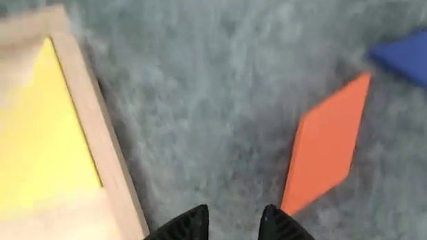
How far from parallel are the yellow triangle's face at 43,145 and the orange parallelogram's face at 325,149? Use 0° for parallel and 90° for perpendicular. 1°
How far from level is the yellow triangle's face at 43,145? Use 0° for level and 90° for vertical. 2°
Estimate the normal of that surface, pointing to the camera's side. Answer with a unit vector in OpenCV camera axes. [-0.01, 0.03, -1.00]
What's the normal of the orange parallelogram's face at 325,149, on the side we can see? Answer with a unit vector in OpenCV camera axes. [0.01, 0.03, -1.00]
